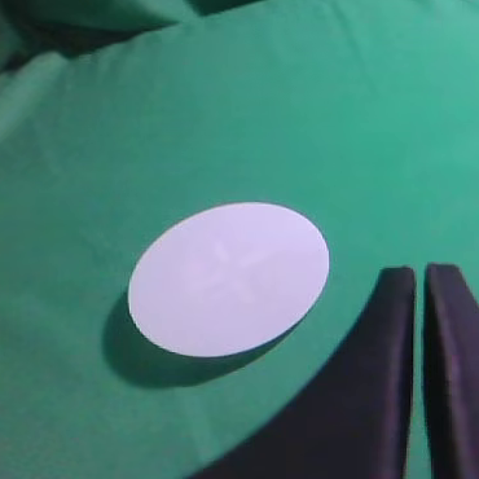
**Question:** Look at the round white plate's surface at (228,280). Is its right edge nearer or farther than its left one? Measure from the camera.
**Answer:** Nearer

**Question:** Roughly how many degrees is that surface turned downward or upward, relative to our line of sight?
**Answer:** 41° up

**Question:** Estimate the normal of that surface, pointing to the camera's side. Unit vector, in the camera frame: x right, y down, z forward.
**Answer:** [-0.23, -0.68, -0.70]

